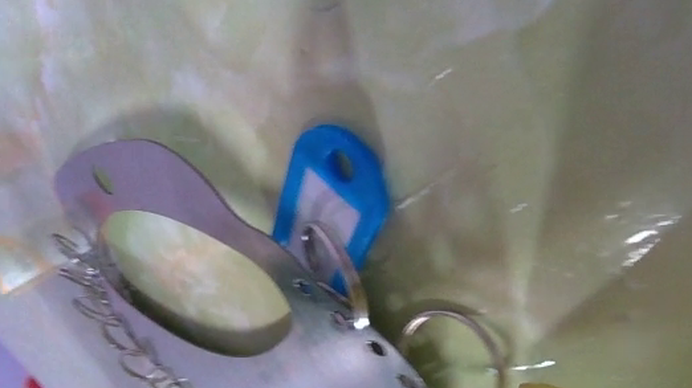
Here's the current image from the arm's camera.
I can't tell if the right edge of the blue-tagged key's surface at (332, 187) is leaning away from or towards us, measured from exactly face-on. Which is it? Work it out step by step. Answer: Normal (right, down, forward): x=-0.68, y=0.42, z=-0.60
Result: towards us
